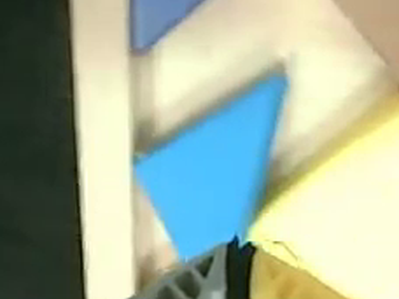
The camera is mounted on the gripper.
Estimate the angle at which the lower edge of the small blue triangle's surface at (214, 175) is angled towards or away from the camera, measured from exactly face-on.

23° away from the camera

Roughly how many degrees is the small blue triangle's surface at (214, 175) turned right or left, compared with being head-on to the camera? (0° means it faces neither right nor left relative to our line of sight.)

7° left

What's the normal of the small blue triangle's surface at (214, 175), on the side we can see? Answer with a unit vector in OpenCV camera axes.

[-0.13, 0.36, -0.92]

